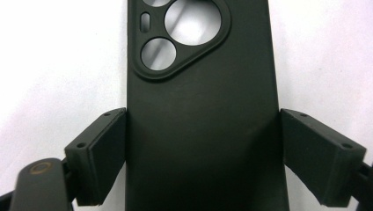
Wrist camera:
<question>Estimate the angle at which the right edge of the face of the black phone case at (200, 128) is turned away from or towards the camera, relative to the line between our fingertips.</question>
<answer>1 deg towards</answer>
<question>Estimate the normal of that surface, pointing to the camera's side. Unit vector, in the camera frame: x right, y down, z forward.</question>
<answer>[-0.02, -0.11, -0.99]</answer>
